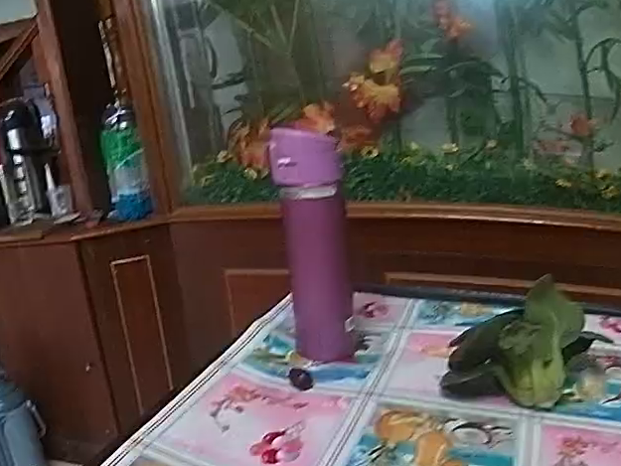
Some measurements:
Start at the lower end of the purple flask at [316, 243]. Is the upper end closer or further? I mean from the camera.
closer
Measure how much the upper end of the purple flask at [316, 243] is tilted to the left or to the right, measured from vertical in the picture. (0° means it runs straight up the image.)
5° to the left
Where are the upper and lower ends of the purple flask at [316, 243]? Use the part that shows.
[303, 125] and [323, 362]
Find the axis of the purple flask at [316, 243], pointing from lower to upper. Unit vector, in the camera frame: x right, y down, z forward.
(-0.07, -0.97, -0.23)
